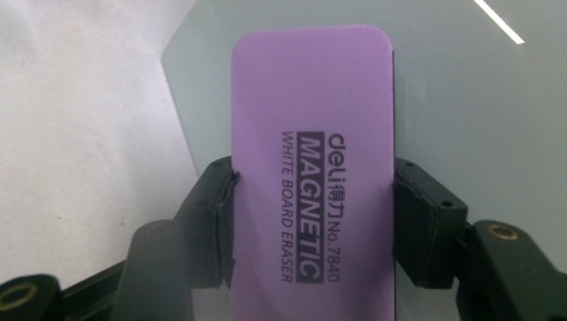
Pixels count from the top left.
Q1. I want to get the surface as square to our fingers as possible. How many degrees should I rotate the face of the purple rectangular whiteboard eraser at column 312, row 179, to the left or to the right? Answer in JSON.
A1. {"turn": "right", "degrees": 10}

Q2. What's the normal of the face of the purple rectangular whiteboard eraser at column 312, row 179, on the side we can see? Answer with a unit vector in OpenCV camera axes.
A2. [-0.15, -0.03, -0.99]

